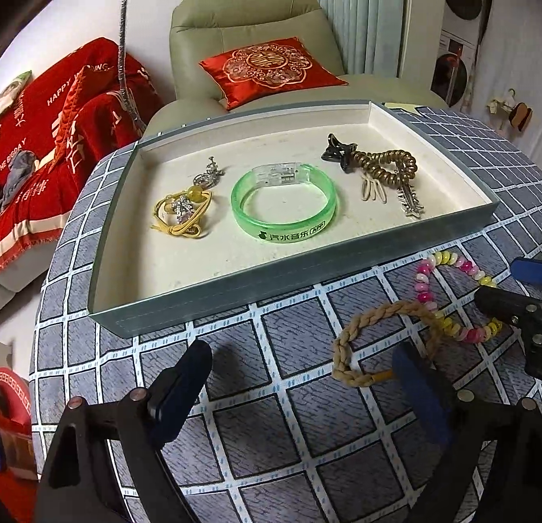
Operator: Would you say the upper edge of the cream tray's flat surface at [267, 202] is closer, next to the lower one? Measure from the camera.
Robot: No
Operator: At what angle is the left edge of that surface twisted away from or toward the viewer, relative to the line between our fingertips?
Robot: Away by 1 degree
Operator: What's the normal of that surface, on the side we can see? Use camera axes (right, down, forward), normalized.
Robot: [-0.10, -0.59, -0.80]
